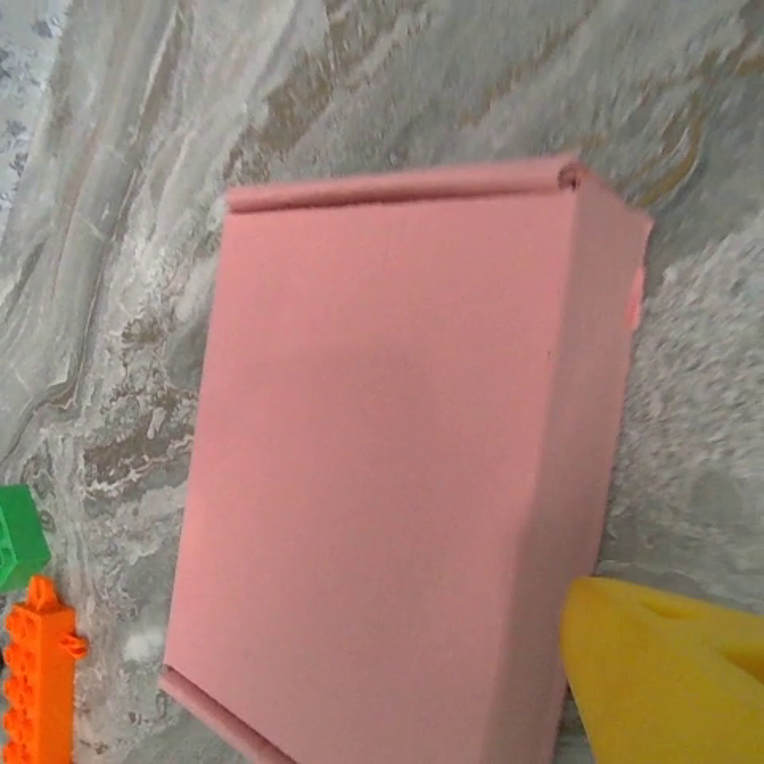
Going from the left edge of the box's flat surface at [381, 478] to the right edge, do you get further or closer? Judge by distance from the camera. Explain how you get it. Normal (right, down, forward): x=-0.55, y=-0.06, z=-0.84
Result: closer
